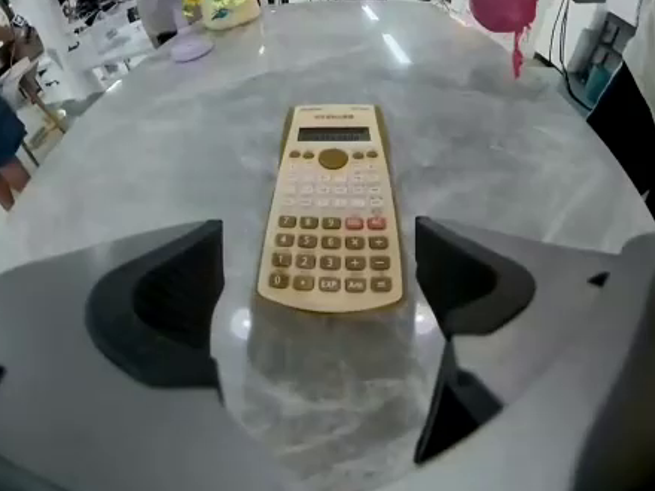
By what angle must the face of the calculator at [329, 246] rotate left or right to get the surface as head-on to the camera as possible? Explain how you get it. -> Normal (right, down, forward): x=-0.02, y=-0.28, z=-0.96
Result: turn it right by 1°
